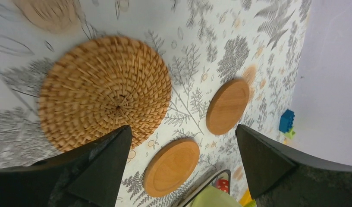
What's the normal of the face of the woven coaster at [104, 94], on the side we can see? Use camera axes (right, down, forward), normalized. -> [0.59, 0.42, -0.69]
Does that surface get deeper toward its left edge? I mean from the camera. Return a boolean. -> False
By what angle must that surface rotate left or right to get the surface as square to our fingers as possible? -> Turn it 40° left.
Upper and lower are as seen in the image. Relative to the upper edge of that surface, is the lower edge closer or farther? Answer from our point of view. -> Farther.
